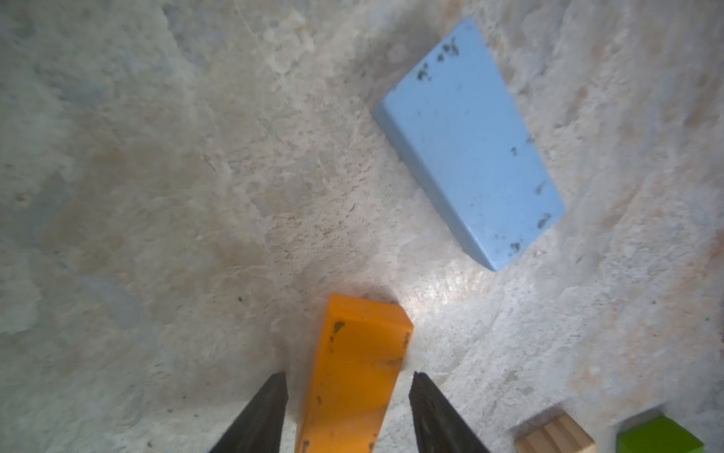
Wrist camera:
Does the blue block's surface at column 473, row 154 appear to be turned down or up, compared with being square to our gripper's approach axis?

up

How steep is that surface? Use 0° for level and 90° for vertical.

1°

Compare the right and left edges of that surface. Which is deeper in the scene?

the right edge

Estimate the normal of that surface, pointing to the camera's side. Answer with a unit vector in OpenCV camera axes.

(0.17, 0.23, -0.96)

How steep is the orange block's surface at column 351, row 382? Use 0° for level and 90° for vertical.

1°

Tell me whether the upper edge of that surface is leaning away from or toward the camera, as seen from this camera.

toward the camera

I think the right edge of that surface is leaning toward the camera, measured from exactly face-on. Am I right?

nope

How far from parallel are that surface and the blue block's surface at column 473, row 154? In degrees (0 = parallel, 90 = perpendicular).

1°

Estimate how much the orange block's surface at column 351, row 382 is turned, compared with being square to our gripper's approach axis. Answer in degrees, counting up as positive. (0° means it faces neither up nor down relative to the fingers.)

11

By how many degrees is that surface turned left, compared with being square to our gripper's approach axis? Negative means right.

-7

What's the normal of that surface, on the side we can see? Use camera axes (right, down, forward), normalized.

(0.18, 0.21, -0.96)

